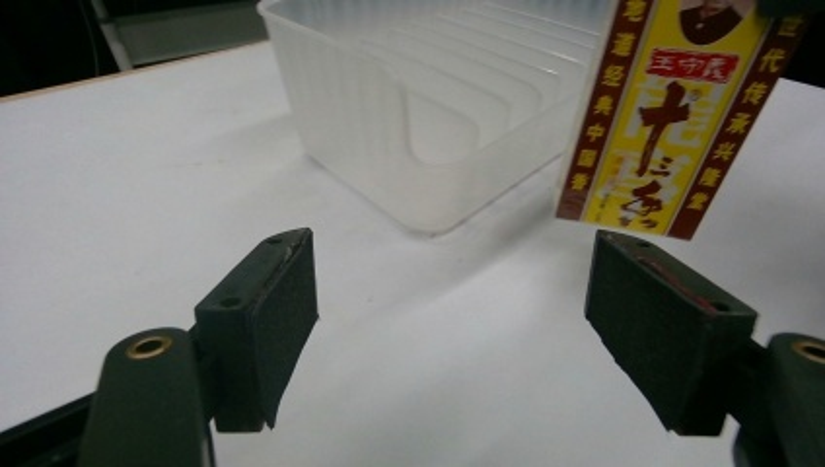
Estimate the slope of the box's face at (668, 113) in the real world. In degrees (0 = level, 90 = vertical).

82°

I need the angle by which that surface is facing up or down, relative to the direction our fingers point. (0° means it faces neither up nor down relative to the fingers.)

17° down

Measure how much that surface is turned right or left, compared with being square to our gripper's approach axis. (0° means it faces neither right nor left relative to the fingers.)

16° left

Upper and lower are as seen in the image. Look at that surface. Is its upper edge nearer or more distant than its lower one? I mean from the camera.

Nearer

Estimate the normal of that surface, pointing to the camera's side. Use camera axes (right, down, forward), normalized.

[-0.27, 0.55, -0.79]

